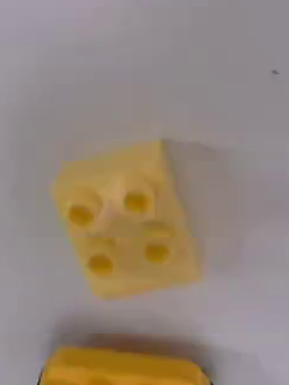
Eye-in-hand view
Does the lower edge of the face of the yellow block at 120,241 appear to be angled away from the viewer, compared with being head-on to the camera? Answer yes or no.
yes
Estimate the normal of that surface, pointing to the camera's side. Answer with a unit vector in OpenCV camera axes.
[0.00, 0.41, -0.91]
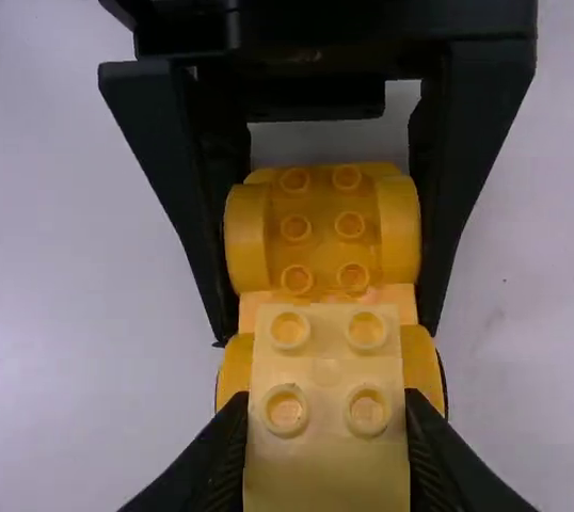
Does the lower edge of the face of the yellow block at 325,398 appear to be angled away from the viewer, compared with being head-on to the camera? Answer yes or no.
no
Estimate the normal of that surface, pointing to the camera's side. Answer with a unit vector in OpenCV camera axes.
[-0.10, -0.48, -0.87]
